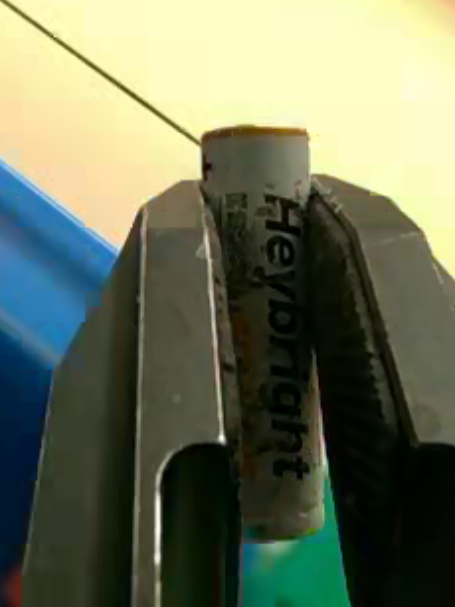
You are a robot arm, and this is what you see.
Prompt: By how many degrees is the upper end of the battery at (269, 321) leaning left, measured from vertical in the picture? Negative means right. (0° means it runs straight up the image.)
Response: 6

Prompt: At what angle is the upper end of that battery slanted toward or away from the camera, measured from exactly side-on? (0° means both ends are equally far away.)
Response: 6 deg toward

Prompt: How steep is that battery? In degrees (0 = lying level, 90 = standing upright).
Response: 20 deg

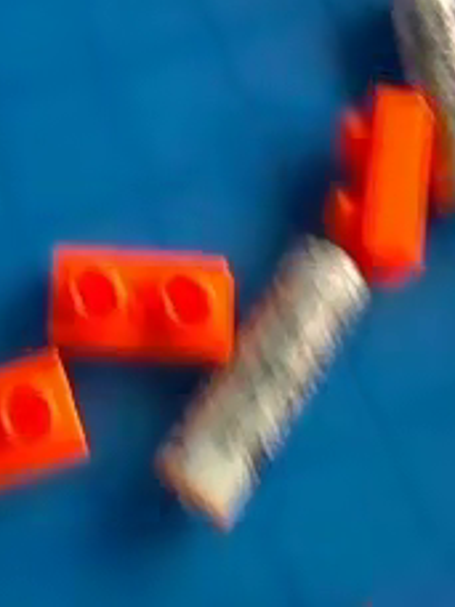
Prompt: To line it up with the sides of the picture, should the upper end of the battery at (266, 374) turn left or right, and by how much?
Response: turn it 32 deg left

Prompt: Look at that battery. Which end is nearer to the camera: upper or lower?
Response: lower

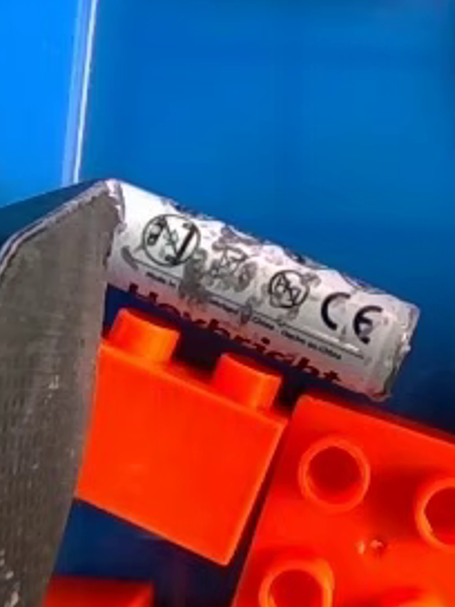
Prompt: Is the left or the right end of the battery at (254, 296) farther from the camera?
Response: left

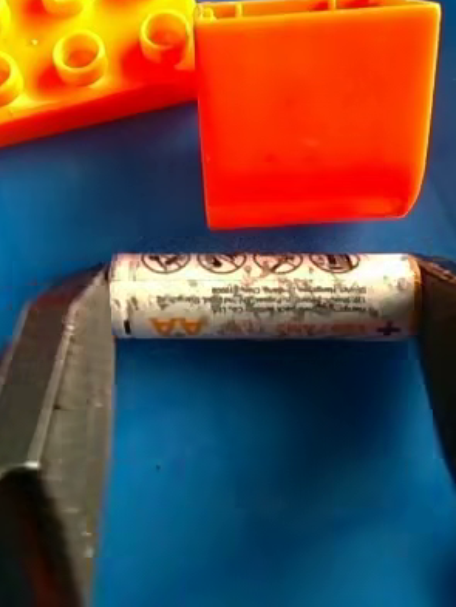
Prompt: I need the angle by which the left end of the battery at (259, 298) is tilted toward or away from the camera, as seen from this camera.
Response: 5 deg toward

